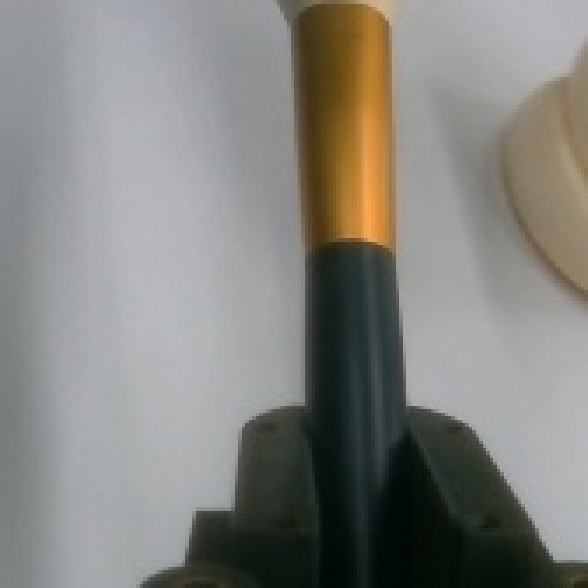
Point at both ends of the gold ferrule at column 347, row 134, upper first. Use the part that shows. column 341, row 2 and column 352, row 253
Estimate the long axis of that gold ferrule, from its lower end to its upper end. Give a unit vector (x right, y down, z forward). x=-0.03, y=-0.96, z=0.28
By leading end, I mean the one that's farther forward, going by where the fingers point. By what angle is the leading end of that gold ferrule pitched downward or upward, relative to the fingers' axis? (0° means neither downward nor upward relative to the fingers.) 65 degrees up
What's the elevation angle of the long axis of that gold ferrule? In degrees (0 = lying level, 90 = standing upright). 14 degrees
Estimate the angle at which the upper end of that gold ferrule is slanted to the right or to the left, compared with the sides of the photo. 2 degrees left
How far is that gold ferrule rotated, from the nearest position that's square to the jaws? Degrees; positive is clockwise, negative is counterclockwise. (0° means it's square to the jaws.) -2
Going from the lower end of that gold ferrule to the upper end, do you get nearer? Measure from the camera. no
